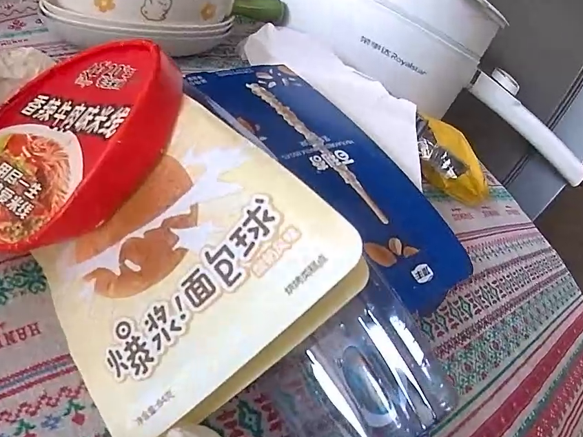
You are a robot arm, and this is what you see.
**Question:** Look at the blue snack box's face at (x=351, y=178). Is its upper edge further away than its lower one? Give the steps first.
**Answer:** Normal (right, down, forward): [0.30, -0.62, -0.72]
Result: yes

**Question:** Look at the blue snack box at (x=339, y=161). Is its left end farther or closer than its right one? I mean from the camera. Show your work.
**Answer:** Ends: left (x=203, y=54); right (x=452, y=292)
Axis, right to left (right, down, forward): [-0.63, -0.70, 0.34]
Result: farther

